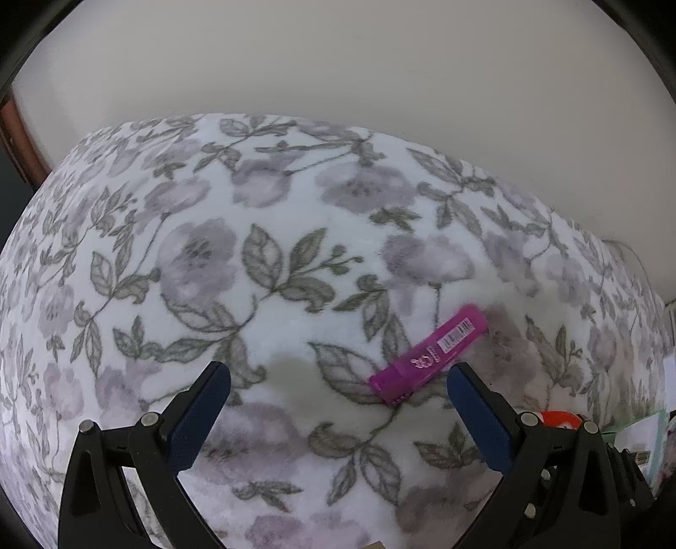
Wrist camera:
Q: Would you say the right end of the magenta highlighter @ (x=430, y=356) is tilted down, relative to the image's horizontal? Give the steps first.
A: Ends: right (x=482, y=312); left (x=375, y=396)
Result: no
